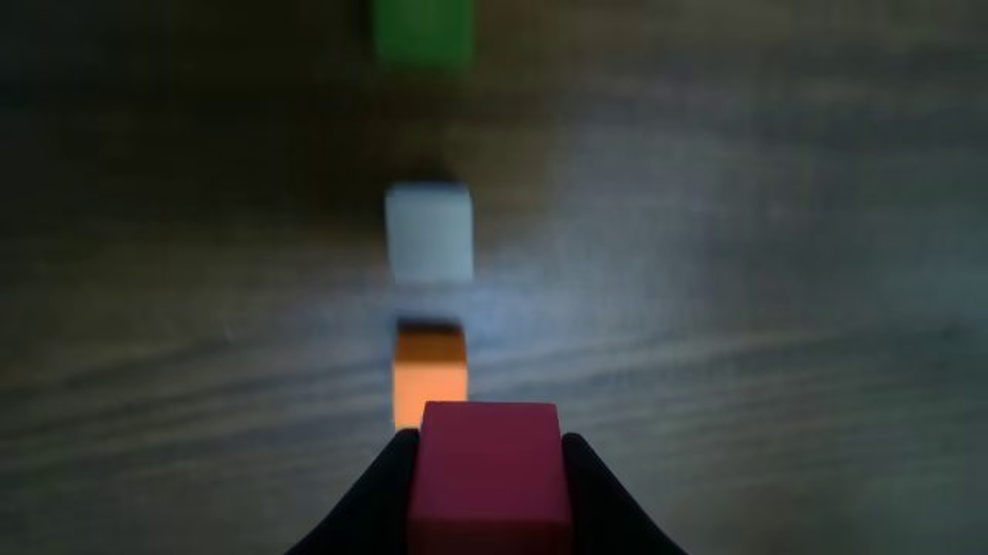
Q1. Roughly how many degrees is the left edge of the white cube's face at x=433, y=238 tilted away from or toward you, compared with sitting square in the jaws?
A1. 5 degrees toward me

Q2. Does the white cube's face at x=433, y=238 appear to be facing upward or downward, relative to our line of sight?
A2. Downward

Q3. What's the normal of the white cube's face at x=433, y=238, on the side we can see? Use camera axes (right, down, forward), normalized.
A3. [0.04, 0.39, -0.92]

